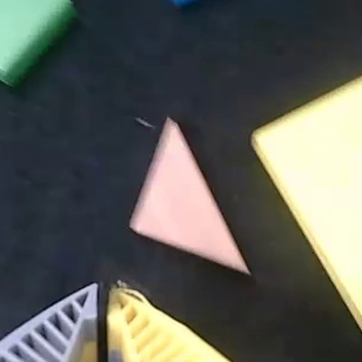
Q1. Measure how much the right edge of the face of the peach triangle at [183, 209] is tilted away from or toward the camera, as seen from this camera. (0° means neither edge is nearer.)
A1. 4 degrees toward the camera.

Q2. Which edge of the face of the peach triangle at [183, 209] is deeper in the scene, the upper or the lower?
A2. The upper edge.

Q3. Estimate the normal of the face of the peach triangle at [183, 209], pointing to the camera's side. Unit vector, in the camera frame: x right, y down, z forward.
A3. [-0.07, -0.32, -0.95]

